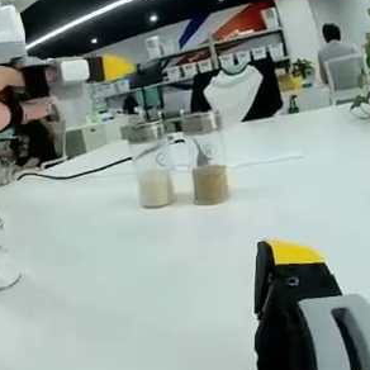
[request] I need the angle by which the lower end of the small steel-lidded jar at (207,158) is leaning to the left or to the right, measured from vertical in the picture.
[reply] 7 degrees right.
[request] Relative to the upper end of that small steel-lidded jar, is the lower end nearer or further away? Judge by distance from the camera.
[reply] Further away.
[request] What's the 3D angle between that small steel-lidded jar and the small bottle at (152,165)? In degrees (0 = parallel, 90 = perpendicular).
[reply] 0 degrees.
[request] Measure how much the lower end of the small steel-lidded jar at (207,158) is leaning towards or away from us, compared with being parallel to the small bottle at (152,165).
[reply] 0 degrees.
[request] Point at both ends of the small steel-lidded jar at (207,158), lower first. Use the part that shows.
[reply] (212,204) and (201,112)
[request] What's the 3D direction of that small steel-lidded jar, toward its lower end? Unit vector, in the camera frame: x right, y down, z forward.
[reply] x=0.14, y=0.94, z=0.31
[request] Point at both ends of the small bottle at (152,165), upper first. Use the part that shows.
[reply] (144,123) and (159,207)
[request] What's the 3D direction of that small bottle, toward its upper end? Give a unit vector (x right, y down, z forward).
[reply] x=-0.14, y=-0.94, z=-0.31
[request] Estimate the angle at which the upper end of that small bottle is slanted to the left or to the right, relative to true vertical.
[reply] 1 degree right.
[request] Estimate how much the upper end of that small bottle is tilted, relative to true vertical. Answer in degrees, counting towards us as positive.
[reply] 0
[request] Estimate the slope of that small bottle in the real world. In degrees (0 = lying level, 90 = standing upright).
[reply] 89 degrees.
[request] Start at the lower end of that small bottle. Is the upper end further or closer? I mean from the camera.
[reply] Closer.
